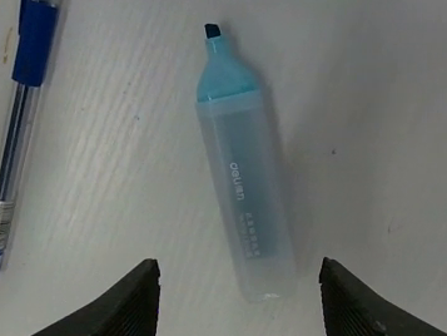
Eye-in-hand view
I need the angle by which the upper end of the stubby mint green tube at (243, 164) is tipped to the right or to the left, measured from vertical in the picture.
12° to the left.
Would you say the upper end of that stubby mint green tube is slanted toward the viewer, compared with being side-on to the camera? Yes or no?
Yes.
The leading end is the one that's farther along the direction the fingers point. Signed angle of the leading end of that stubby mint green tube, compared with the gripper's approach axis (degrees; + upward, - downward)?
59
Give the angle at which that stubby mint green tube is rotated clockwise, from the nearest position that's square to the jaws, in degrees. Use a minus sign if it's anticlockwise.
-13
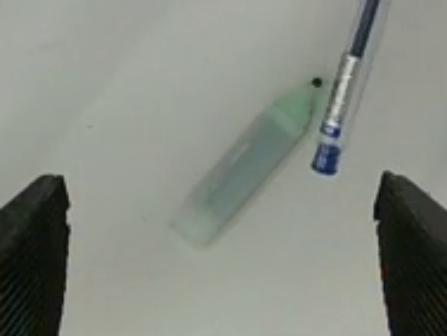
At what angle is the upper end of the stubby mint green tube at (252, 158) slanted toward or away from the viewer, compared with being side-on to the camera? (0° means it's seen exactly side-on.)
1° toward the viewer.
